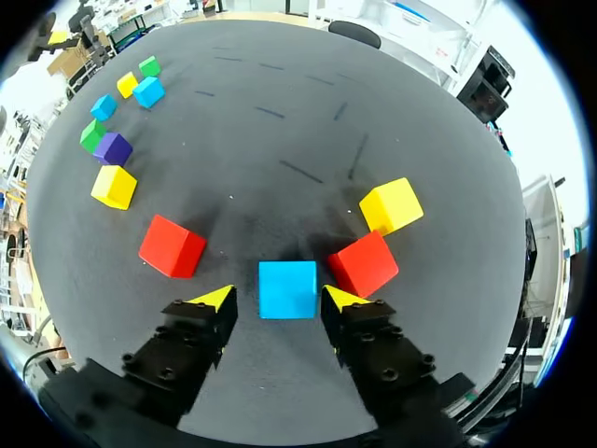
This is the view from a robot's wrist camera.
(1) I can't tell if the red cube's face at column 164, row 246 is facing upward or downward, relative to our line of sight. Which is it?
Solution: Up.
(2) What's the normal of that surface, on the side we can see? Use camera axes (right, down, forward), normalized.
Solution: x=0.09, y=-0.28, z=-0.96
